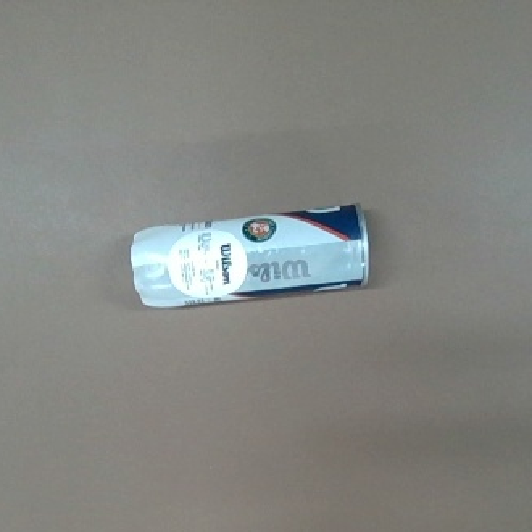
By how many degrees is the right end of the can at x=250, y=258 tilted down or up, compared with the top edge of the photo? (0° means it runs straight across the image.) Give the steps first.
Ends: right x=369, y=244; left x=131, y=272
Result: 7 degrees up
